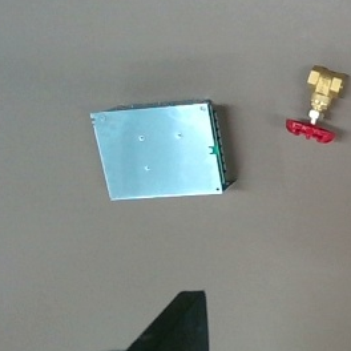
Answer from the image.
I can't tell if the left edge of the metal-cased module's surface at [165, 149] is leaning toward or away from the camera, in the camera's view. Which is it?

away from the camera

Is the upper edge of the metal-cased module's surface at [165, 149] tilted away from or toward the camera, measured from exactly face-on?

toward the camera

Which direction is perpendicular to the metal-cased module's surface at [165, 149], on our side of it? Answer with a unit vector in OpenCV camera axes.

(-0.43, 0.31, -0.85)

